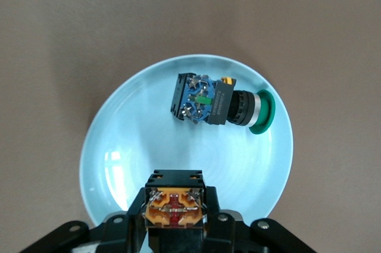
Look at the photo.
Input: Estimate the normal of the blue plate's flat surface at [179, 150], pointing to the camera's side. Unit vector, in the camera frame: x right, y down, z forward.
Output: x=0.27, y=0.27, z=-0.92
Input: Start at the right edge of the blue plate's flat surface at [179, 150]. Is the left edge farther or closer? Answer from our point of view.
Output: closer
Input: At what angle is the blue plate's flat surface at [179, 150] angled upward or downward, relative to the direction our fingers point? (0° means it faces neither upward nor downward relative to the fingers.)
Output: 8 degrees downward
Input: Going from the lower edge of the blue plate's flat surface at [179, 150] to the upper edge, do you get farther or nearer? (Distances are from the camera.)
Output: nearer
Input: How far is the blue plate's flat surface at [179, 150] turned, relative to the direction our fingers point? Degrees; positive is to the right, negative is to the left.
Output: 16
